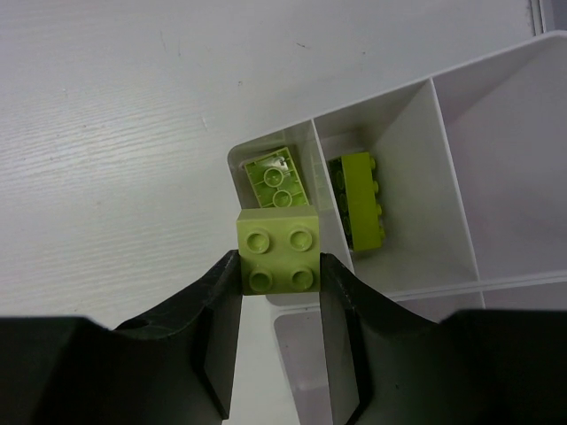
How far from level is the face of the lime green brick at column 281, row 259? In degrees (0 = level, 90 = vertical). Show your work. Normal (right, down, forward): [0.04, 0.21, -0.98]
Up: [0.07, 0.06, -1.00]
Result: 9 degrees.
